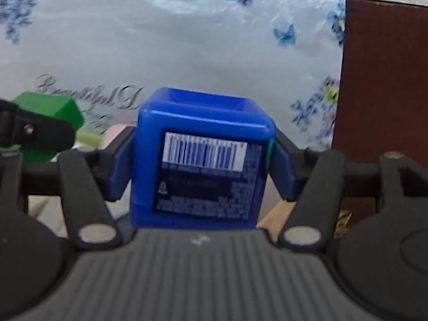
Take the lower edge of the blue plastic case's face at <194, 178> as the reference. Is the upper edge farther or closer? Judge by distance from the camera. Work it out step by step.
Normal (right, down, forward): (0.07, 0.29, -0.95)
Result: Closer.

